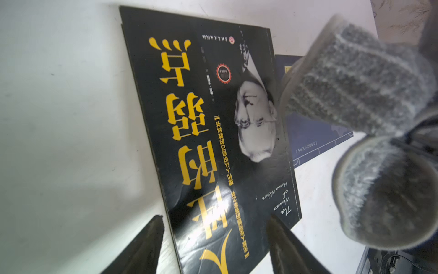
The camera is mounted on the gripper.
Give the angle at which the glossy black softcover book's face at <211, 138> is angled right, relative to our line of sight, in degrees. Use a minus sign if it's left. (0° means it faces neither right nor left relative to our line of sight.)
26
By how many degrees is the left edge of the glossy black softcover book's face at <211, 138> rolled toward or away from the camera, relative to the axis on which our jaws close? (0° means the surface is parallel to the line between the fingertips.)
28 degrees toward
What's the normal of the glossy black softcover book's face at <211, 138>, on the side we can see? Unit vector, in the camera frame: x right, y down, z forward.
[0.48, -0.01, -0.88]
